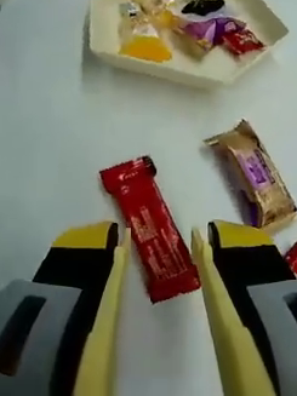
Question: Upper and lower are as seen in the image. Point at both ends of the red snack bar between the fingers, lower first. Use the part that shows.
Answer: (182,295) and (125,162)

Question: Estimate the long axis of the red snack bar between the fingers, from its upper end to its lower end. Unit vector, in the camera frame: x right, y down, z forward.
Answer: [0.37, 0.92, -0.13]

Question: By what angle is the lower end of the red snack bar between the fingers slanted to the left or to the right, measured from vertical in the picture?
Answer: to the right by 23°

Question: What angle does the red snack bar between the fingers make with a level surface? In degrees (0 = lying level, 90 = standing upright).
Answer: 9°

